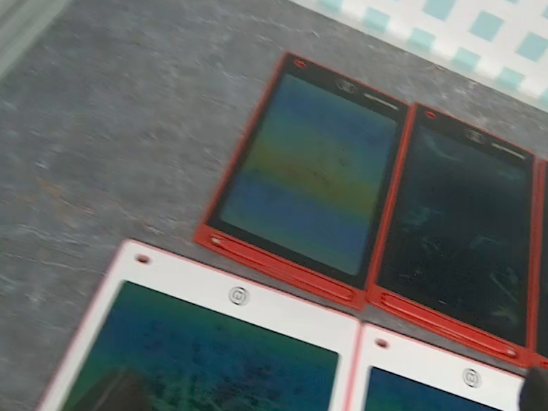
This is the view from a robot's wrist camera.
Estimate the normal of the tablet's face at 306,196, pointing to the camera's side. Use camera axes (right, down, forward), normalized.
x=0.17, y=-0.60, z=-0.78
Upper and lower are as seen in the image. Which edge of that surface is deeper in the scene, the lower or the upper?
the upper edge
